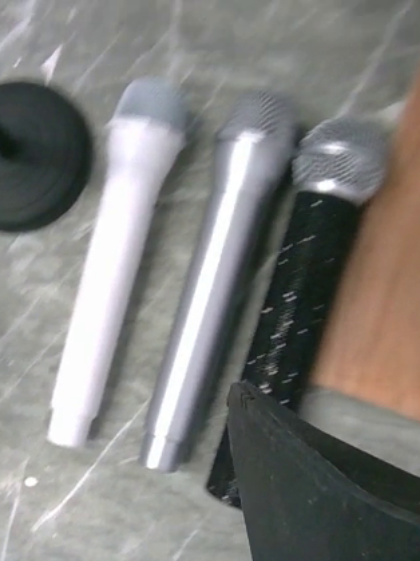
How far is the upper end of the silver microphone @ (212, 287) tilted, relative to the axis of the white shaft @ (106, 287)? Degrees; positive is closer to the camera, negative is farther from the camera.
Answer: 0
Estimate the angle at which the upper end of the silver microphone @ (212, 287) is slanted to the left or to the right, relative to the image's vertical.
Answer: 17° right
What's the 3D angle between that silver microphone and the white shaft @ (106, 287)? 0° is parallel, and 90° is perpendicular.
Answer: 2°
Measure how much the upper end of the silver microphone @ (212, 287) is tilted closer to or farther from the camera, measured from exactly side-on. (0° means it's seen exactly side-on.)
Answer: 3° farther
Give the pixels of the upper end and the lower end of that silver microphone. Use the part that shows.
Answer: (272, 92) and (155, 469)
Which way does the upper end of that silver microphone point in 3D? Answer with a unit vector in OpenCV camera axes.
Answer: (0.29, -0.96, 0.06)
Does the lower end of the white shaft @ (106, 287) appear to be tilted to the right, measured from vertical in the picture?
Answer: No
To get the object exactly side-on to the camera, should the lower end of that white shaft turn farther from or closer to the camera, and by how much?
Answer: Turn it 1° farther from the camera
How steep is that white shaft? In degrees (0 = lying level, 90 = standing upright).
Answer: 2°
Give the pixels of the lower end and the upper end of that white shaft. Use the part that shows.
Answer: (64, 446) and (150, 123)
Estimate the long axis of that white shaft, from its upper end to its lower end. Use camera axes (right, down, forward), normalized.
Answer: (-0.26, 0.96, -0.06)
